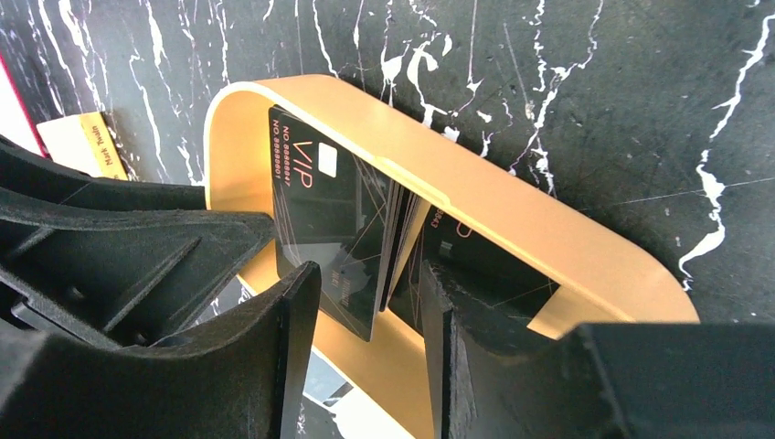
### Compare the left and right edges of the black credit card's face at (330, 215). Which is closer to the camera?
Right.

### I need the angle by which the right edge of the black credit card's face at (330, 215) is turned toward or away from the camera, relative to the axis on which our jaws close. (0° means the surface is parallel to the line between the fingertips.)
35 degrees toward.

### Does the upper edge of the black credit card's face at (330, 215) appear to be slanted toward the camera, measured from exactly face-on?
Yes.

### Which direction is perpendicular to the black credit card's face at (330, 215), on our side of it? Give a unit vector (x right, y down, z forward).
[-0.57, 0.41, -0.71]

